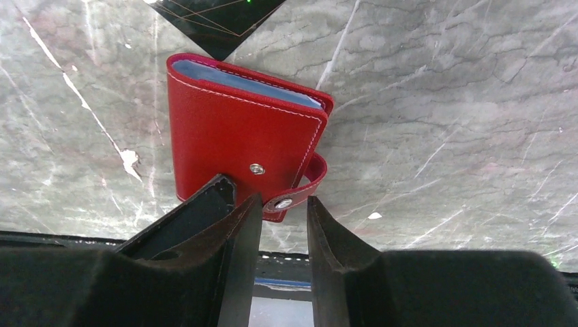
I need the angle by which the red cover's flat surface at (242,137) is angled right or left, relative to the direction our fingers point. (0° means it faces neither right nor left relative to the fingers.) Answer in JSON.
{"direction": "left", "degrees": 6}

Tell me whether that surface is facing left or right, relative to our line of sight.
left

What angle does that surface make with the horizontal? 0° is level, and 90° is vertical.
2°

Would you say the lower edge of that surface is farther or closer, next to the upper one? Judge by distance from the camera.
farther

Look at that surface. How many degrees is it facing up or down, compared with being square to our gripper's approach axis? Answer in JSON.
{"direction": "none", "degrees": 0}

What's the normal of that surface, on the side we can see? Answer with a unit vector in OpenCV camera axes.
(-0.12, 0.76, -0.63)

